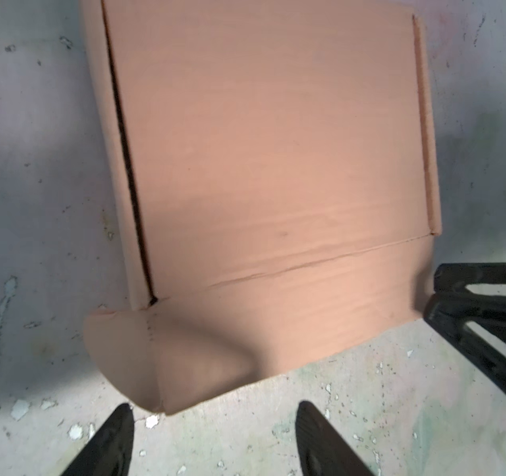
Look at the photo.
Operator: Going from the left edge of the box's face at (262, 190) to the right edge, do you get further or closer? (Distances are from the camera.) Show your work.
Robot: Normal (right, down, forward): x=0.48, y=-0.03, z=-0.88
Result: further
